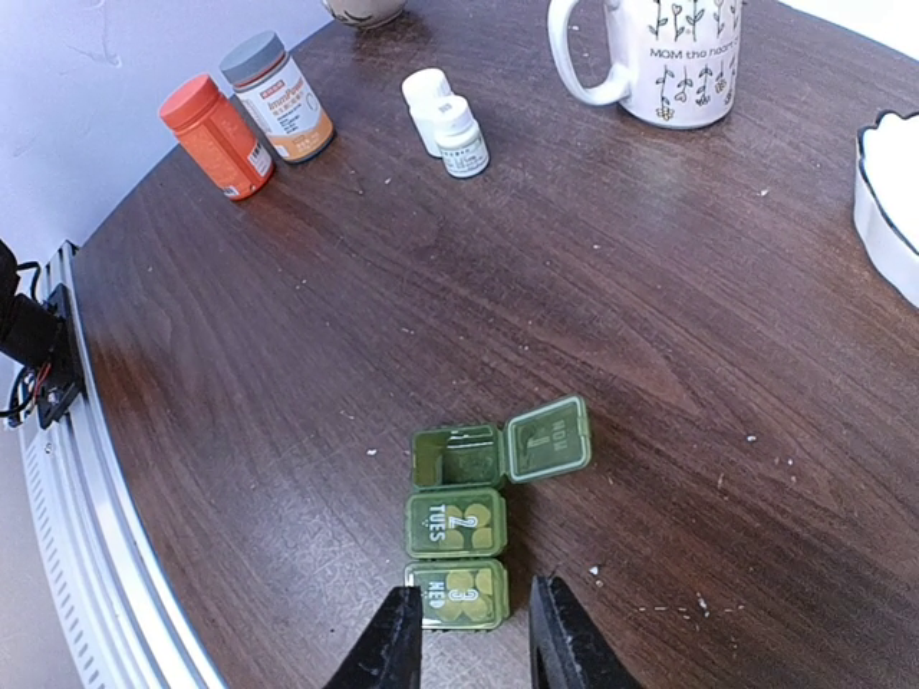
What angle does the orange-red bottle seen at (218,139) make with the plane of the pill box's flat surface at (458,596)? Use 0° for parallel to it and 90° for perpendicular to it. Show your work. Ends: upper (179,88); lower (257,190)
Axis, lower to upper (right, down, forward): (-0.28, -0.47, -0.84)
Other normal: (-0.29, -0.46, -0.84)
Result: 89°
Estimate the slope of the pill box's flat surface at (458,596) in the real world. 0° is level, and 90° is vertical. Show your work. Normal (right, down, forward): (-0.29, -0.46, -0.84)
Up: (-0.28, -0.46, -0.84)
Result: 0°
